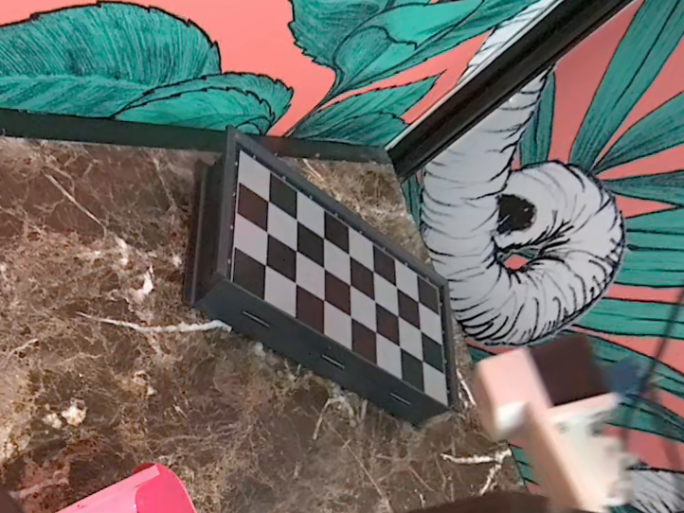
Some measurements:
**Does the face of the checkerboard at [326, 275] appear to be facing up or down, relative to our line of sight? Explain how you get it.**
Normal (right, down, forward): [0.72, -0.48, -0.50]
Result: Up

